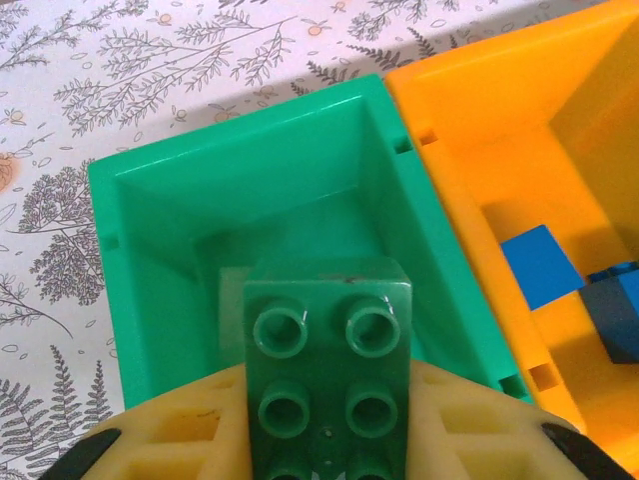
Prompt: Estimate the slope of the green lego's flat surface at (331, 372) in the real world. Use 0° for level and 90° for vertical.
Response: 27 degrees

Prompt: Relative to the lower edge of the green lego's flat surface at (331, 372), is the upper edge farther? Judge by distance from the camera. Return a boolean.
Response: false

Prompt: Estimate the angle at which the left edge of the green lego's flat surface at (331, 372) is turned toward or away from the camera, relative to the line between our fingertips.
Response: away by 2 degrees

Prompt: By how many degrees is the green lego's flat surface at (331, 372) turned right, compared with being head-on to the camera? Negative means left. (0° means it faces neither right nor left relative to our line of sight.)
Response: -1

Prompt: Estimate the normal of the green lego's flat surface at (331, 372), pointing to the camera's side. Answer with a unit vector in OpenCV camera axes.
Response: [-0.05, 0.14, -0.99]

